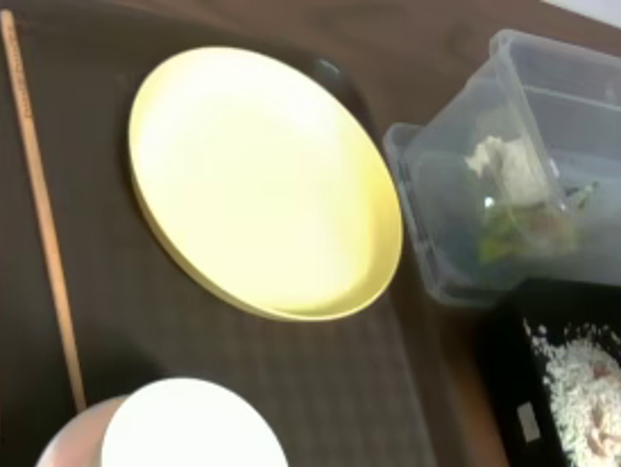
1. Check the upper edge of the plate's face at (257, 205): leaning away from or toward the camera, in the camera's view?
Away
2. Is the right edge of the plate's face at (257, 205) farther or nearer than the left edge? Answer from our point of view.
Farther
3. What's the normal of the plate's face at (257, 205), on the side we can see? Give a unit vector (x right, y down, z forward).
x=0.55, y=-0.49, z=-0.68
